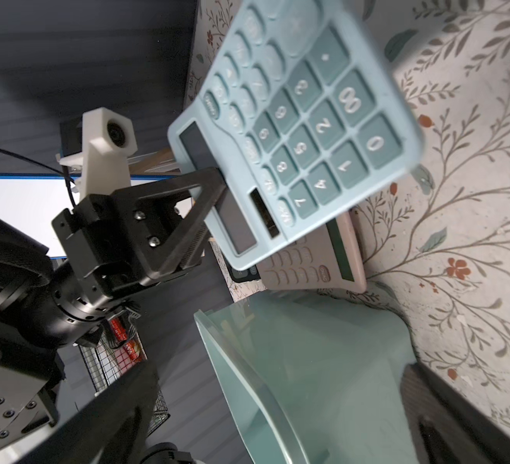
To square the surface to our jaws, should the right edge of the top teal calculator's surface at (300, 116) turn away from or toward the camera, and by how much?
turn it 37 degrees away from the camera
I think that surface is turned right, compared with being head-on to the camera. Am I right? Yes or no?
no
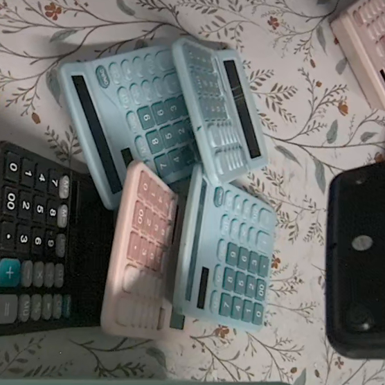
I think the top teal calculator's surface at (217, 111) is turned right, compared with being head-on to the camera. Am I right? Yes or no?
yes
